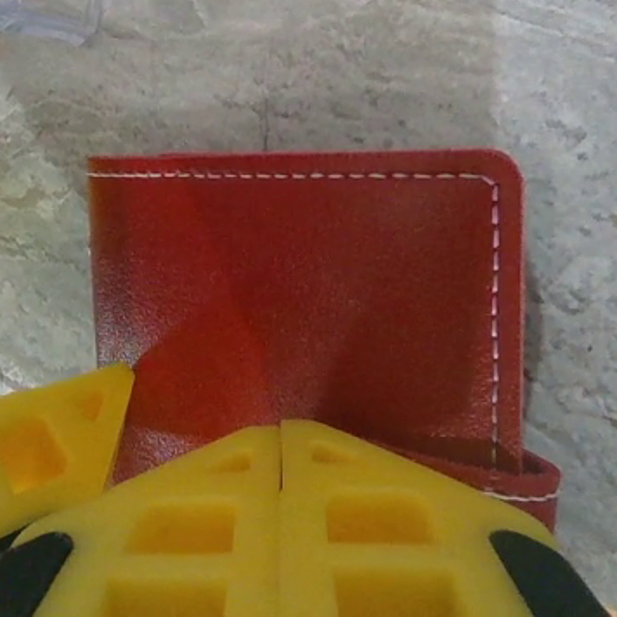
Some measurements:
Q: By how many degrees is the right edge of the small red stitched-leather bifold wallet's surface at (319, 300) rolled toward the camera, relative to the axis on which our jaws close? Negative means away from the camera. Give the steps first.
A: Normal (right, down, forward): x=-0.45, y=0.23, z=-0.86
Line between the fingertips: x=1.00, y=-0.02, z=0.04
Result: 30
